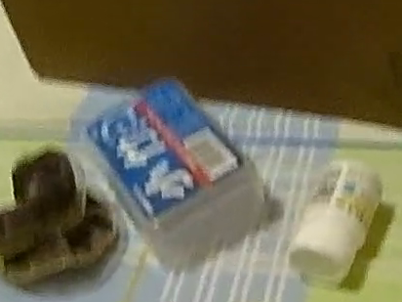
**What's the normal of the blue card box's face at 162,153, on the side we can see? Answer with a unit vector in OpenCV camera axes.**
[-0.24, -0.69, -0.68]

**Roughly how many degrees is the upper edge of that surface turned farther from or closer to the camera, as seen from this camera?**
Farther by 46°.

